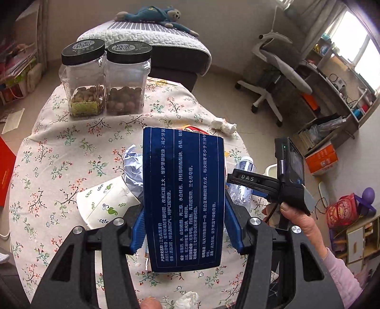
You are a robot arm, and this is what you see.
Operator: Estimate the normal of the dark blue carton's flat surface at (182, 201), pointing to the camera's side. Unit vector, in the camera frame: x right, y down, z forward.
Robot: (0.23, -0.10, -0.97)
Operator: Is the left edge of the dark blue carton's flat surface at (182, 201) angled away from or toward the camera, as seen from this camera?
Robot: Toward the camera
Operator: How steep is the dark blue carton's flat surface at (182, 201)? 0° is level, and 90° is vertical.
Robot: 27°
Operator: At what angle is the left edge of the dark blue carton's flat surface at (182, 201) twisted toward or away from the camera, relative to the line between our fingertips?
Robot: 11° toward the camera
